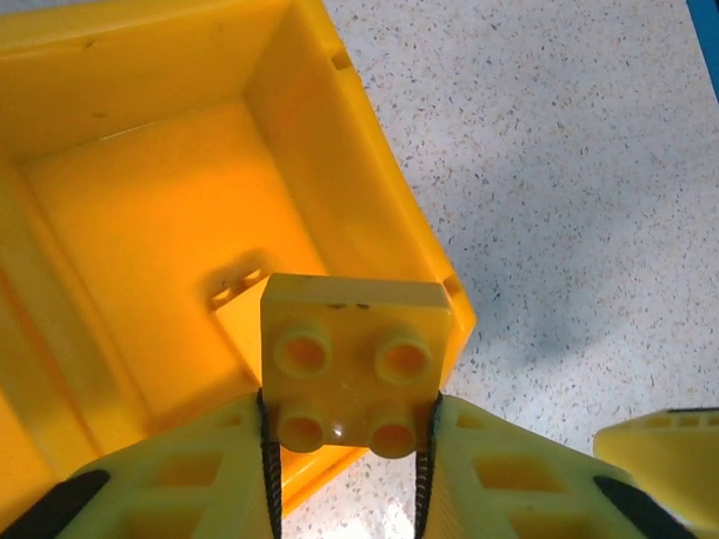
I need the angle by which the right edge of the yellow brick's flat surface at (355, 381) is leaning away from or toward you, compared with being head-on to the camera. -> 2° away
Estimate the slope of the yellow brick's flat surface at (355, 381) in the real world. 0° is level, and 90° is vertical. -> 33°
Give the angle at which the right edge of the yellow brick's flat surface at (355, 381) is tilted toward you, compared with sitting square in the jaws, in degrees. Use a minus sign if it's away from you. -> -2
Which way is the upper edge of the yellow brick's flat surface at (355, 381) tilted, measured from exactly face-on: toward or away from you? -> toward
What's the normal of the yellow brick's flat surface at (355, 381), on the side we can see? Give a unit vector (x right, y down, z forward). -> (0.04, 0.29, -0.96)
